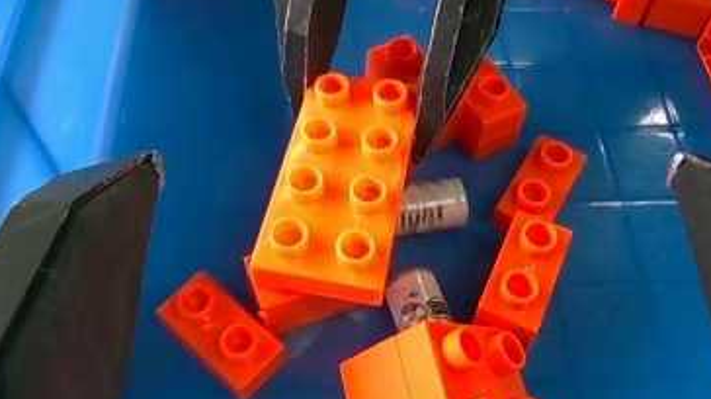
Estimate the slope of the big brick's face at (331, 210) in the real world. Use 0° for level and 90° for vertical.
4°.
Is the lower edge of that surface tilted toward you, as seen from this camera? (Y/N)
Y
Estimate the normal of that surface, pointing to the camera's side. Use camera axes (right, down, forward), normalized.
[0.04, -0.46, -0.89]
